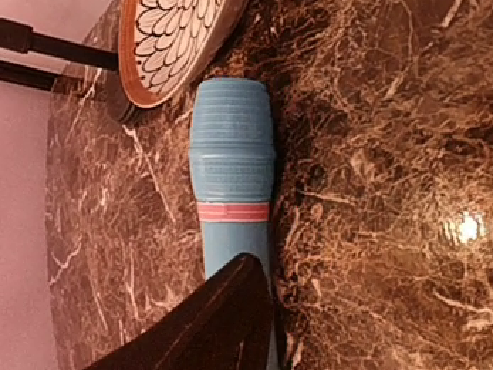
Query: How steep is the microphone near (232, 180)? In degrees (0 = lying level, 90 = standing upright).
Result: 5°
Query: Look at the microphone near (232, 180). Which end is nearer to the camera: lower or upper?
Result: upper
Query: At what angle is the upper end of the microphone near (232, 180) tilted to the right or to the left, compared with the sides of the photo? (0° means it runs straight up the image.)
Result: 0°
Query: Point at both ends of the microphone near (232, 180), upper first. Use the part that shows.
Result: (236, 79) and (235, 281)
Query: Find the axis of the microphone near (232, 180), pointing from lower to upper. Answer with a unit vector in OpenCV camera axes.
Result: x=0.02, y=-0.99, z=-0.15
